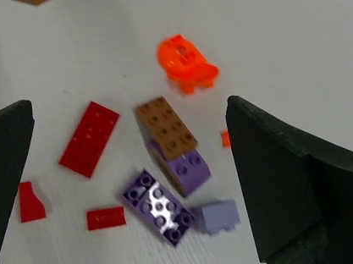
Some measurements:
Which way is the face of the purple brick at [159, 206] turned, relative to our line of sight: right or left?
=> Right.
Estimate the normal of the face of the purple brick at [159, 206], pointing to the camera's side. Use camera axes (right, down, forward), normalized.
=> [0.24, -0.26, -0.94]
